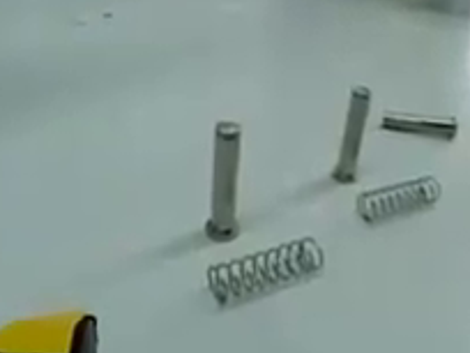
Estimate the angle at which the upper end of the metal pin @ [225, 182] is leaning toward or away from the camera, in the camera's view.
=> 35 degrees toward the camera
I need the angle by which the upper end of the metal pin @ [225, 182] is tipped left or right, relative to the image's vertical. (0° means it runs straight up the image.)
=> 3 degrees right
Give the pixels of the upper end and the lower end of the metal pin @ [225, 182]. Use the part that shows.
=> [229, 122] and [222, 241]
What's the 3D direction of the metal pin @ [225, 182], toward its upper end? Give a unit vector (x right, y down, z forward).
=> (0.07, -0.83, -0.56)
